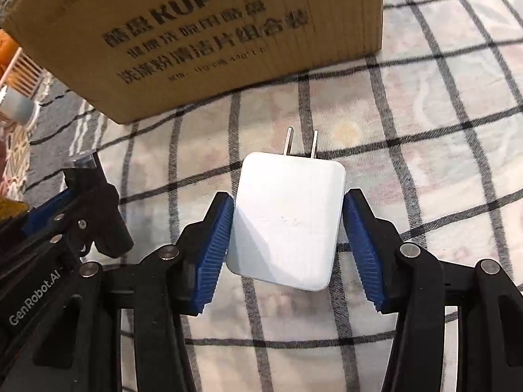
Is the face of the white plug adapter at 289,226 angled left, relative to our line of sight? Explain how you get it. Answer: Normal (right, down, forward): [-0.26, -0.06, -0.96]
Result: yes
